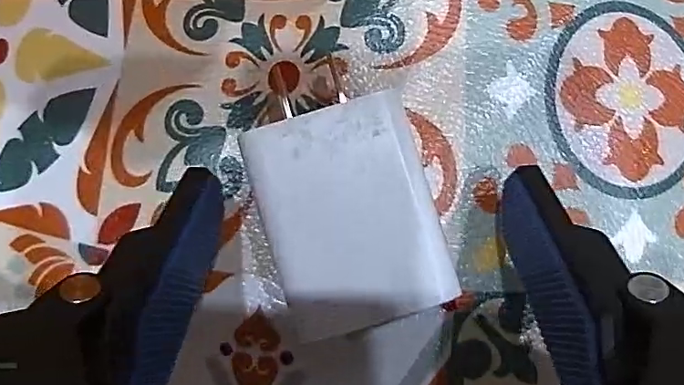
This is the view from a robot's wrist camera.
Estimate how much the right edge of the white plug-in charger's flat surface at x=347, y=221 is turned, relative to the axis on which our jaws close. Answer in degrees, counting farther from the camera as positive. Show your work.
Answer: Normal (right, down, forward): (-0.08, -0.06, -0.99)
Line between the fingertips: (1.00, 0.01, -0.03)
Result: -3
